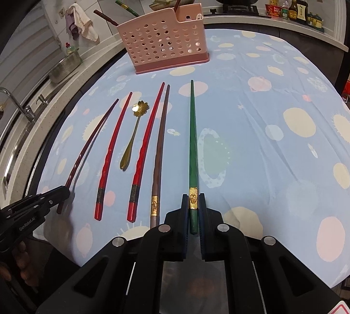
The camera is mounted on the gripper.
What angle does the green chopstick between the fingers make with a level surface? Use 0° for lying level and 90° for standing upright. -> 4°
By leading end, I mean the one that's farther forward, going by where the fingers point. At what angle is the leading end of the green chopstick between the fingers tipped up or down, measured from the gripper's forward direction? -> 42° up
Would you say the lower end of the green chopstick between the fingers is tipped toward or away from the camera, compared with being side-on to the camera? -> Toward
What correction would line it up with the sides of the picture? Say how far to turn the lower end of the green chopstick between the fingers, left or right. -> Turn it 1° left
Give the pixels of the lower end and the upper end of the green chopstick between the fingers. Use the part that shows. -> (194,234) and (192,80)
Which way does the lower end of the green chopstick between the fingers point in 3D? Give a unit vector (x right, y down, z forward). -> [-0.06, 0.82, -0.57]
